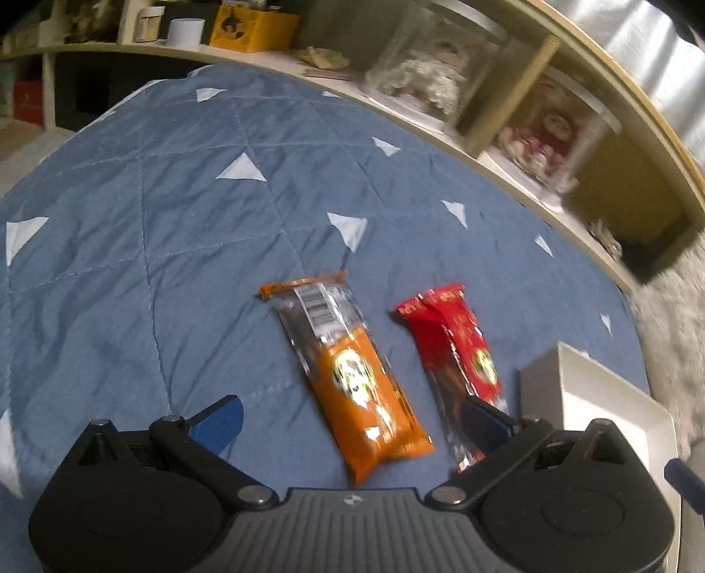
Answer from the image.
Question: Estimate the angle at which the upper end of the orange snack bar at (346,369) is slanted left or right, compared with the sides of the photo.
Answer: 25° left.

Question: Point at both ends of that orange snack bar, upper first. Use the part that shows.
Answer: (299,267) and (395,470)

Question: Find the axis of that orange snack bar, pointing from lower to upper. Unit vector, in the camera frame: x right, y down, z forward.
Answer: (-0.42, -0.85, 0.30)

